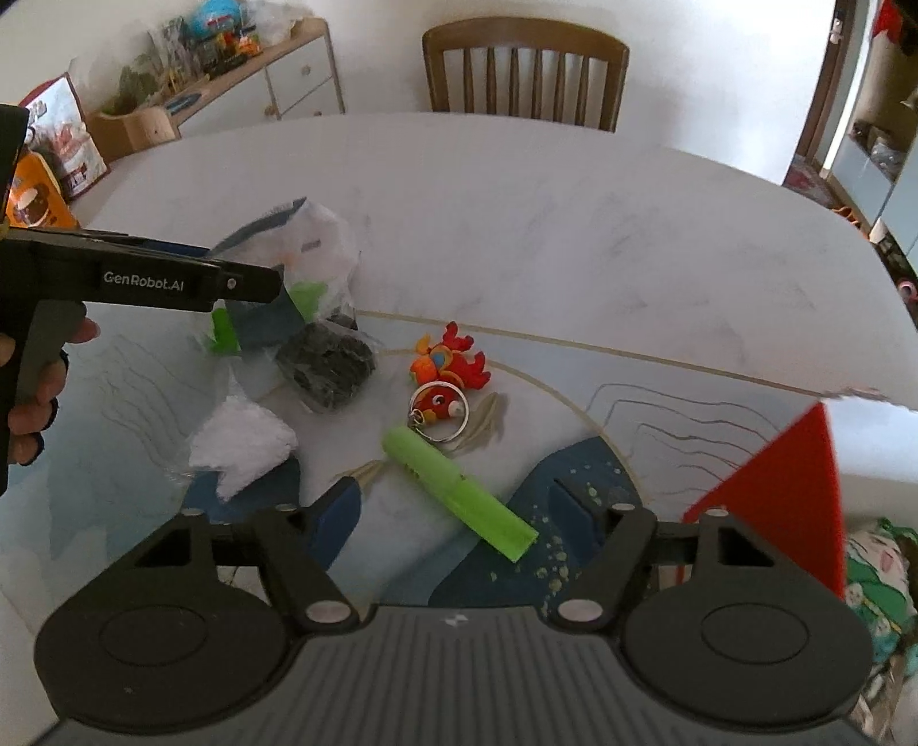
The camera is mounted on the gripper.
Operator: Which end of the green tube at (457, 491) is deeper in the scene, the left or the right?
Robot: left
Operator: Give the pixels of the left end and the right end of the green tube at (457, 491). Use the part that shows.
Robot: (388, 431) and (528, 550)
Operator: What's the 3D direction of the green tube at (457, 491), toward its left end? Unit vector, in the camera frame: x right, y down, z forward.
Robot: x=-0.73, y=-0.54, z=0.41
